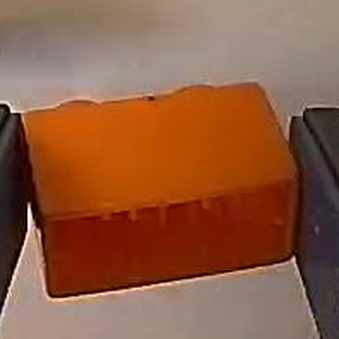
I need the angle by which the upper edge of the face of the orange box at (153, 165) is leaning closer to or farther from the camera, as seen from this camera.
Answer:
44 degrees farther
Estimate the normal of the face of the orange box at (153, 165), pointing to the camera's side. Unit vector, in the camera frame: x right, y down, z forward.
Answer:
(-0.02, -0.69, -0.72)
